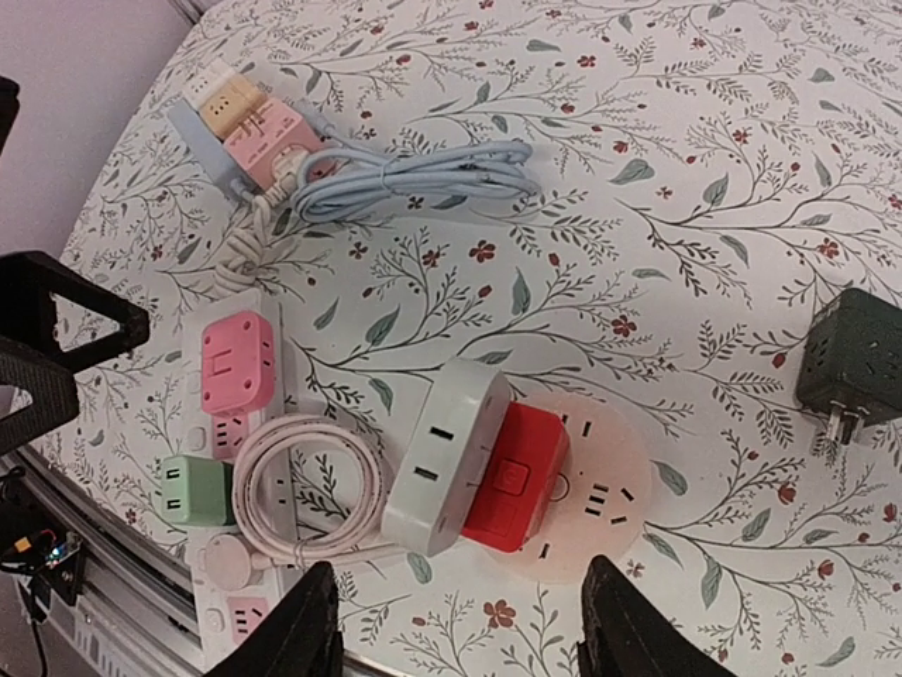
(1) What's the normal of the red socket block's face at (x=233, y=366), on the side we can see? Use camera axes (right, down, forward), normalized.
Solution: x=-0.28, y=-0.31, z=-0.91
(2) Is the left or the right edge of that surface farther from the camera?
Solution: left
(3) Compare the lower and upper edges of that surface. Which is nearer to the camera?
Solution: lower
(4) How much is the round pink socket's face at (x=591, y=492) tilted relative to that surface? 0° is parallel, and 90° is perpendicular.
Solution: 2 degrees
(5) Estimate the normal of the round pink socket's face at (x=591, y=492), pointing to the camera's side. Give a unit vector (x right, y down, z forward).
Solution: x=-0.27, y=-0.29, z=-0.92
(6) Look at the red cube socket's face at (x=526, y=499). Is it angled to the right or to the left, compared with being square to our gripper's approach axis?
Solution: left
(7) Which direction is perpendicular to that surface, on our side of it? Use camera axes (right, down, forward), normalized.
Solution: x=-0.23, y=-0.27, z=-0.93
